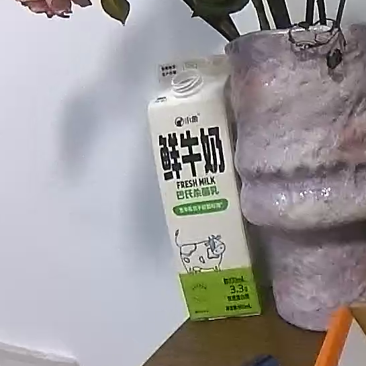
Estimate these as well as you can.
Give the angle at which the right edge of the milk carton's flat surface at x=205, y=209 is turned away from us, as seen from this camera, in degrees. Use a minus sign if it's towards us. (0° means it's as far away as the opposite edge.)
-17

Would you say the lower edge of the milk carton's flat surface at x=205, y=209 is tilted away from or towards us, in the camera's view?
Away from us.

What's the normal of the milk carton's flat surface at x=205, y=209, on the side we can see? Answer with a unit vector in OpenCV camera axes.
[-0.33, 0.21, -0.92]

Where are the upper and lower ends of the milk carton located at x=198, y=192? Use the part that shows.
x=181, y=60 and x=226, y=321

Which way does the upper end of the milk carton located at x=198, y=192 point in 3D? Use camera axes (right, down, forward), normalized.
[-0.18, -0.97, -0.15]

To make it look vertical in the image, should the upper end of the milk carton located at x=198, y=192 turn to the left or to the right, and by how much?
Turn it 10° to the right.

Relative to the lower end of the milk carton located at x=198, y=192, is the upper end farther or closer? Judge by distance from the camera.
Closer.

